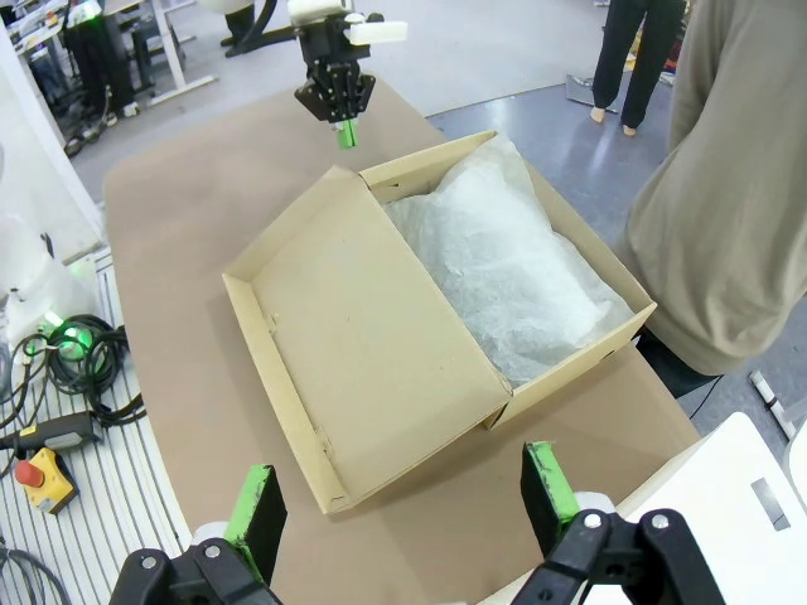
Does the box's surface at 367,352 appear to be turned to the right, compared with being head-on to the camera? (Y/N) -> N
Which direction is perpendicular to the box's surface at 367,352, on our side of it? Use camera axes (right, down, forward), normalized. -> [-0.52, -0.16, -0.84]
